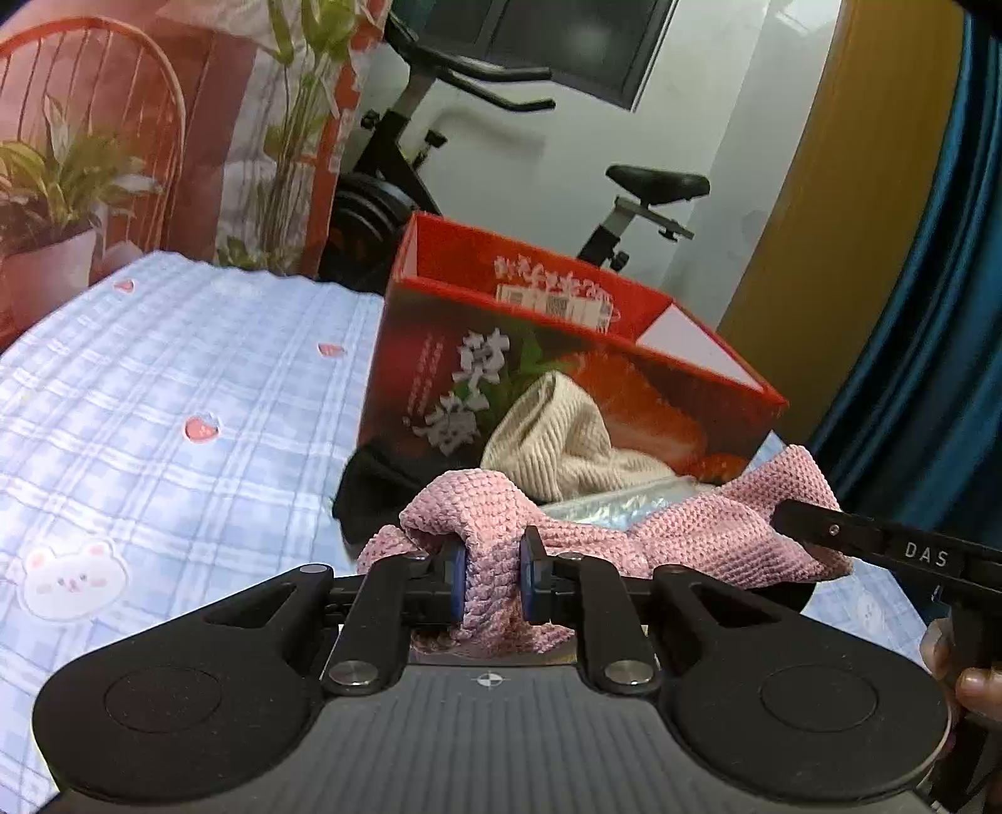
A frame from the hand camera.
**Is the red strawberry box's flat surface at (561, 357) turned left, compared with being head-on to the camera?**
No.

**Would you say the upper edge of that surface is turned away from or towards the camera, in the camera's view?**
Towards the camera.

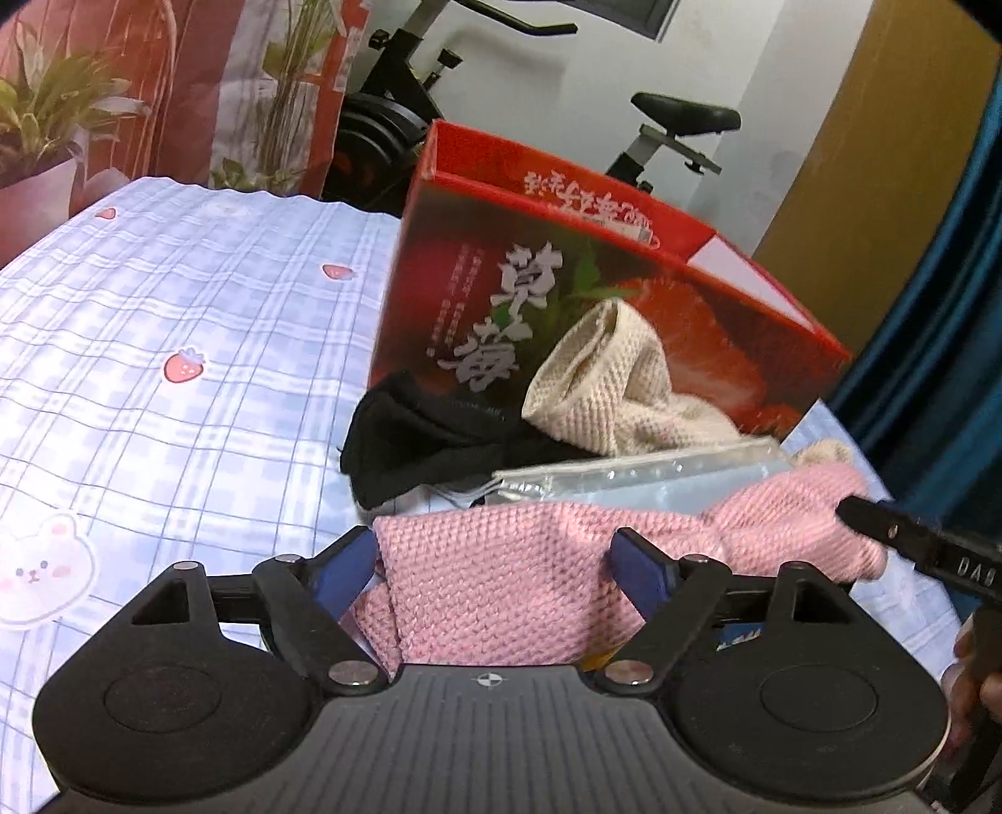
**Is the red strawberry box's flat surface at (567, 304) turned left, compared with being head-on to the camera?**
No.

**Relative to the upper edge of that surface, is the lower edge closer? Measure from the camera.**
No.

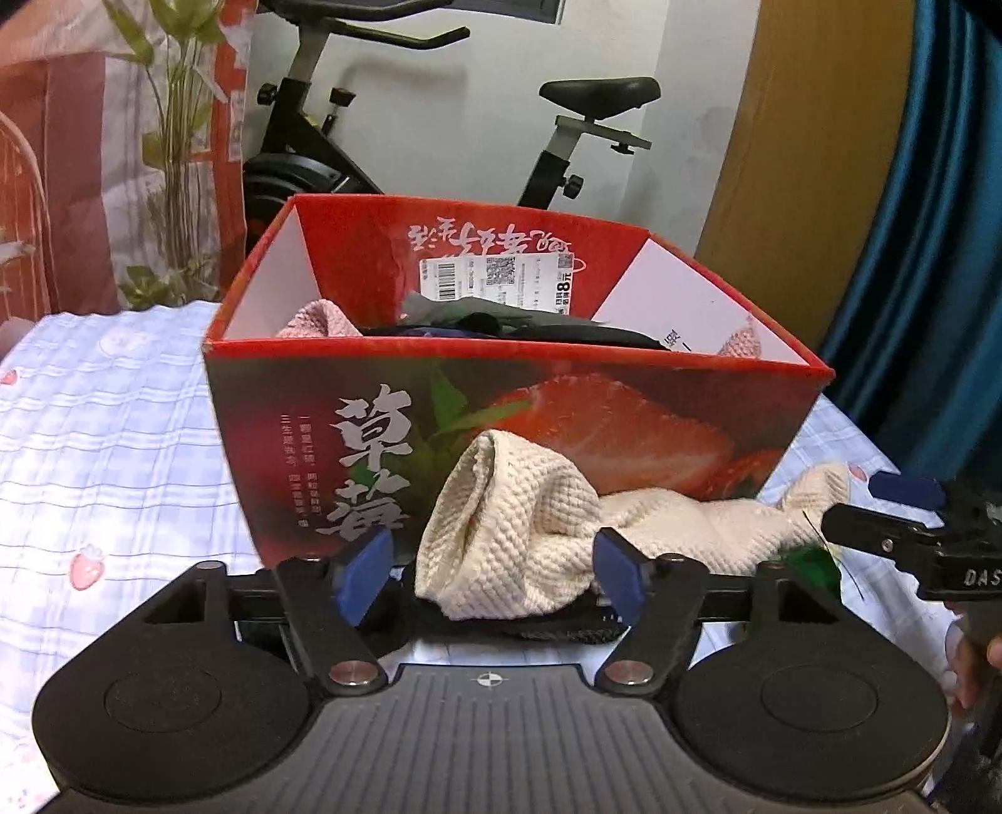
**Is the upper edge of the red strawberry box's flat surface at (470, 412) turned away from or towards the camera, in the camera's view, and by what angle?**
38 degrees towards the camera.

